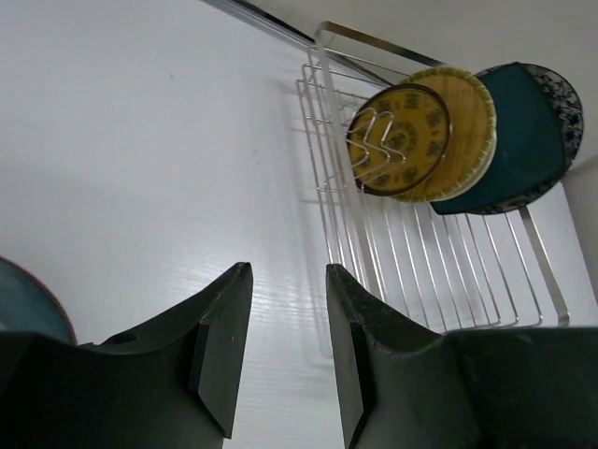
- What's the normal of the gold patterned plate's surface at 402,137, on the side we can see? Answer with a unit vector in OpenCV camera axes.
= x=-0.60, y=-0.14, z=-0.79
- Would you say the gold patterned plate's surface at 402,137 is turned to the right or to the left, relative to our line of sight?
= to the left
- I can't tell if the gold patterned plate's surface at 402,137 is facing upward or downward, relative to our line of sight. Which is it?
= upward
